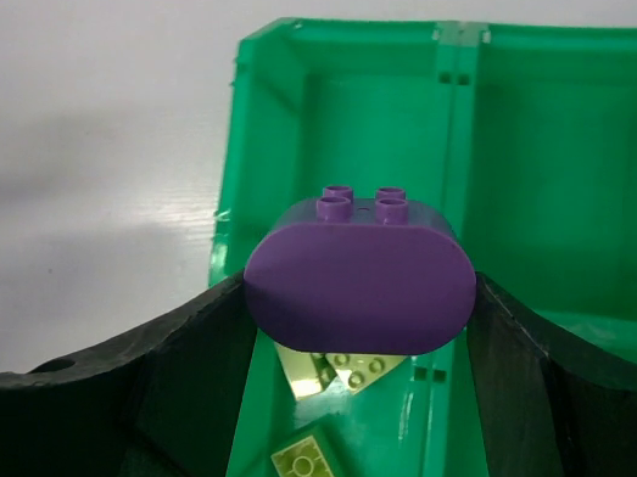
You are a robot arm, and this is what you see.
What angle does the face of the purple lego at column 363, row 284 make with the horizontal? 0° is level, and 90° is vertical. 21°
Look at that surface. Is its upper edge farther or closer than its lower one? closer
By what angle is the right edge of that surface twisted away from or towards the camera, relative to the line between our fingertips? 0°
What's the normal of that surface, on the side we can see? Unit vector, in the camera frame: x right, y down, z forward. x=-0.13, y=0.30, z=-0.94
